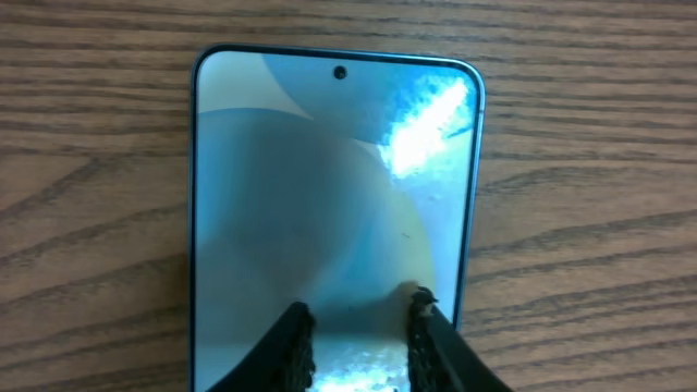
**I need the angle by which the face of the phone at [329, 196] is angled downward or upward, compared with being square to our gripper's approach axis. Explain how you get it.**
Normal (right, down, forward): (0.04, 0.17, -0.99)
Fingers: (0.01, -0.44, 0.90)
Result: 16 deg up

